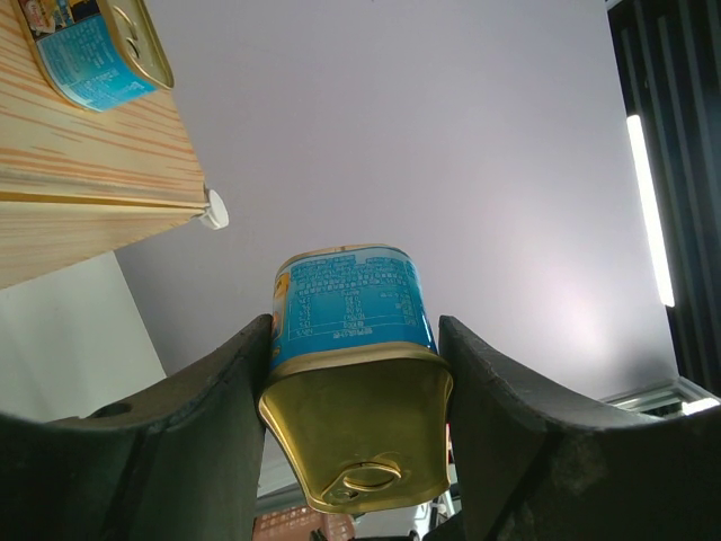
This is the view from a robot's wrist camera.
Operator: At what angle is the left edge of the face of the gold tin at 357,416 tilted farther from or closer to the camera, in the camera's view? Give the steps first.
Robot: Normal (right, down, forward): x=0.07, y=0.64, z=-0.77
Result: 7° closer
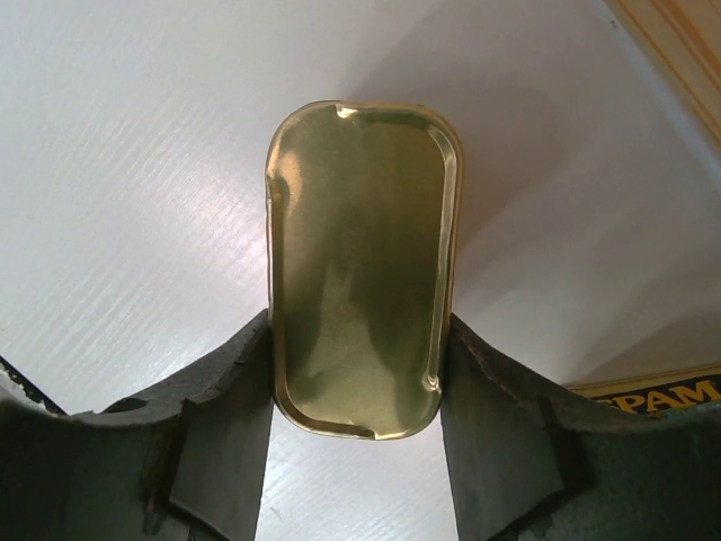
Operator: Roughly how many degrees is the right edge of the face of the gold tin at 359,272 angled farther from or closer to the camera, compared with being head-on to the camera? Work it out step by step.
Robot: Normal (right, down, forward): x=-0.10, y=0.21, z=-0.97
Result: 6° closer
